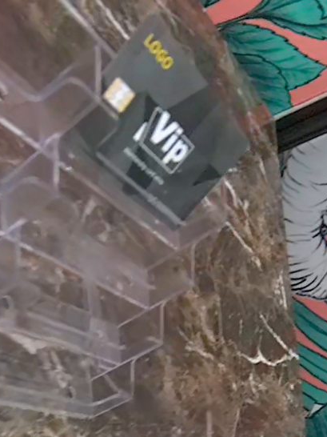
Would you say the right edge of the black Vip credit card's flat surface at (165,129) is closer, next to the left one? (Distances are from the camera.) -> nope
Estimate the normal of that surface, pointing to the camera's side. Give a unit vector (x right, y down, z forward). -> x=0.48, y=0.59, z=-0.65
